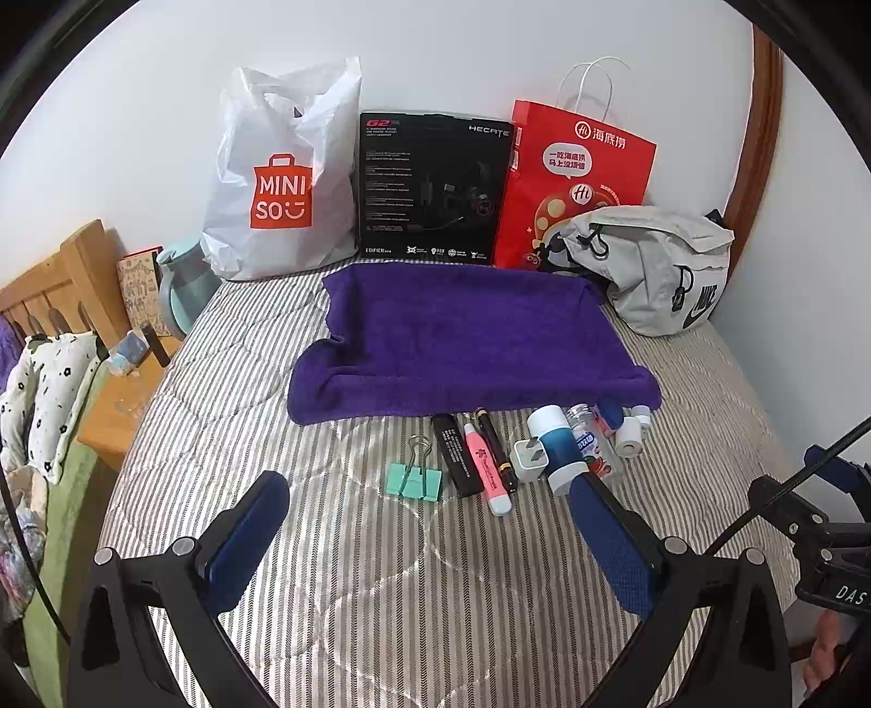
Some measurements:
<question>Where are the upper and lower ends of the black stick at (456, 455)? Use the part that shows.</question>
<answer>(440, 413) and (472, 497)</answer>
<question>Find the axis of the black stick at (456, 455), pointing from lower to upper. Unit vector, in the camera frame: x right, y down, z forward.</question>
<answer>[-0.29, -0.68, 0.68]</answer>
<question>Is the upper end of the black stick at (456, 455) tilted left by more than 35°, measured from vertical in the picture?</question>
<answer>nope</answer>
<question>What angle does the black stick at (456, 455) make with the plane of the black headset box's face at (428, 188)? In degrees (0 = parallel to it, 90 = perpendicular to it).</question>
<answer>74°</answer>
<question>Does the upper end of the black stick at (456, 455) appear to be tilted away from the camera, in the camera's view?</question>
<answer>yep</answer>
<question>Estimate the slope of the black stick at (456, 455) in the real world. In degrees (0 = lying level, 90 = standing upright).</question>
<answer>0°</answer>
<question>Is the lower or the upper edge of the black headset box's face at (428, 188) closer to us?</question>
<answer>upper</answer>
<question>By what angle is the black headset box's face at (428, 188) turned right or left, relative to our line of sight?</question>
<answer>1° right</answer>
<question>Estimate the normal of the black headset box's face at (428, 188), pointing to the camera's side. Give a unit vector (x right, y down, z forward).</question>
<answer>[0.03, 0.69, -0.73]</answer>
